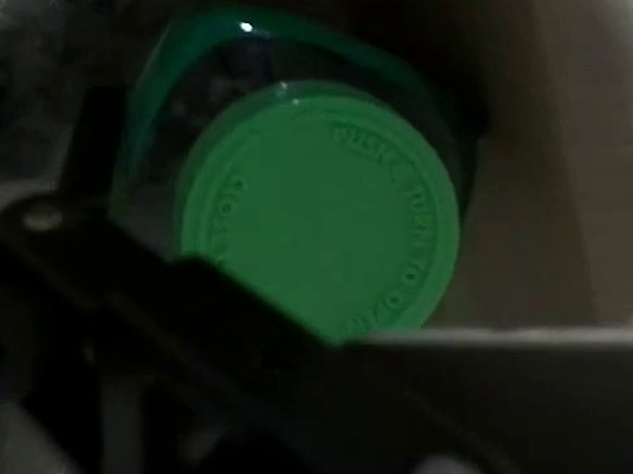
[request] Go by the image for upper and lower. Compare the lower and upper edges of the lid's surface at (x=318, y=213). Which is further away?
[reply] Lower
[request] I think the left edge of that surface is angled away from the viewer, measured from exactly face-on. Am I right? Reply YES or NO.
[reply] NO
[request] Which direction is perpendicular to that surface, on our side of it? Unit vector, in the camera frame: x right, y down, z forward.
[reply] x=0.18, y=0.36, z=-0.92
